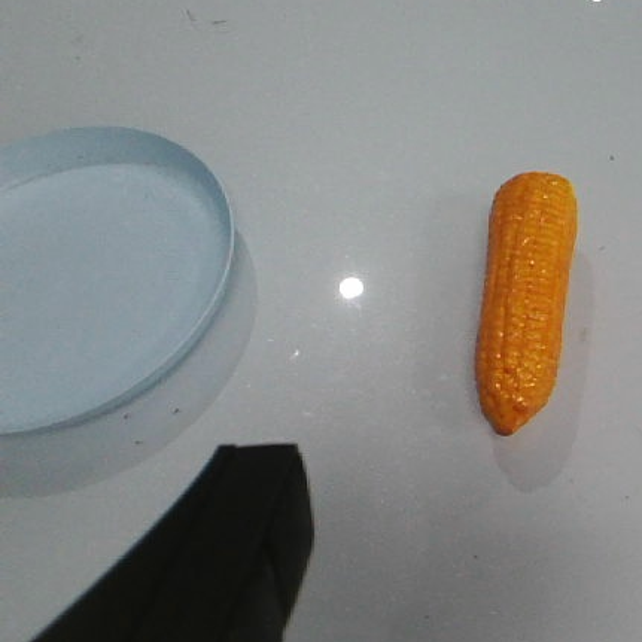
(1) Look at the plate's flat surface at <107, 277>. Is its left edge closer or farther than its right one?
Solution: farther
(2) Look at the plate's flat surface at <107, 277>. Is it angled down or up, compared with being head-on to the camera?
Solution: up
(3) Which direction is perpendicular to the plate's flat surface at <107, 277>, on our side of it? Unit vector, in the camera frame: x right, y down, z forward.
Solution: x=-0.20, y=-0.49, z=-0.85
